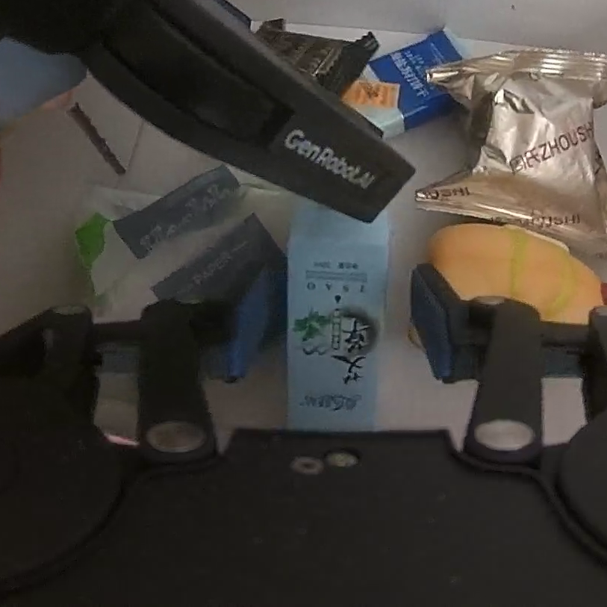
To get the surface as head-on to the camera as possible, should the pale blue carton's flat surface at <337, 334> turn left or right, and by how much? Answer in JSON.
{"turn": "right", "degrees": 5}

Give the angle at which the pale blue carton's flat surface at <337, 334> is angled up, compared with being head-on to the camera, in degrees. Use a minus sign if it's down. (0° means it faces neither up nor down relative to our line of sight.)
-21

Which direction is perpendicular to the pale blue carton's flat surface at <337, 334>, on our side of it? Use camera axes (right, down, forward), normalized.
x=-0.14, y=0.31, z=-0.94

